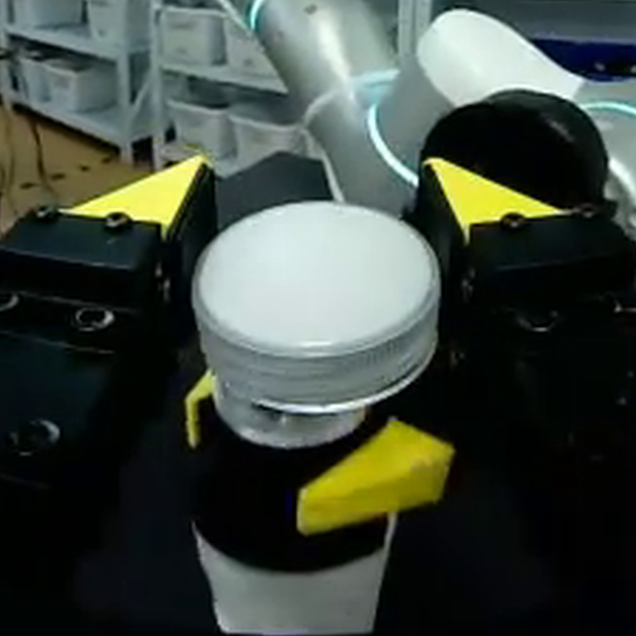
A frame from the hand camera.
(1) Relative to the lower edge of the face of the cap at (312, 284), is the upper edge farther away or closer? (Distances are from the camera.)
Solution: farther away
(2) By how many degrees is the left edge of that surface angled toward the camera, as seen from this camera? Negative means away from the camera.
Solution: -3
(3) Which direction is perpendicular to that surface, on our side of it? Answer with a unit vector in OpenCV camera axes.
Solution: (-0.04, -0.61, -0.79)
